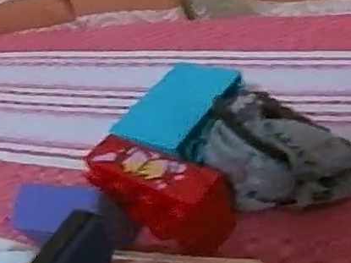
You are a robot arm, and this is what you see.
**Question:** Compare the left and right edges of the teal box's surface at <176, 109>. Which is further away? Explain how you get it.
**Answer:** Normal (right, down, forward): x=-0.23, y=-0.77, z=-0.59
Result: the left edge

